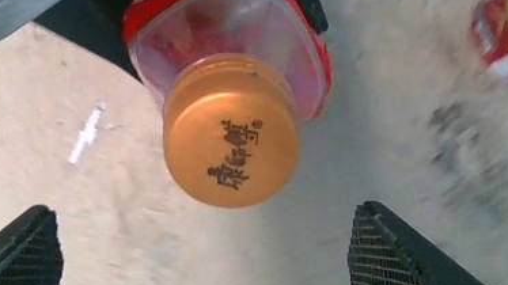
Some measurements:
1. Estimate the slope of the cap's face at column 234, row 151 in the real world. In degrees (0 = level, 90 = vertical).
36 degrees.
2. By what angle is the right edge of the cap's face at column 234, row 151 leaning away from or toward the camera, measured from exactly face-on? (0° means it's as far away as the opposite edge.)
Away by 1 degree.
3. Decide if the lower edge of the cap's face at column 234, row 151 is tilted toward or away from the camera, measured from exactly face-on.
Away.
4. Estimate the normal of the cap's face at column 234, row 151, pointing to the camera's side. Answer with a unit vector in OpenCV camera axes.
[0.05, 0.48, -0.88]
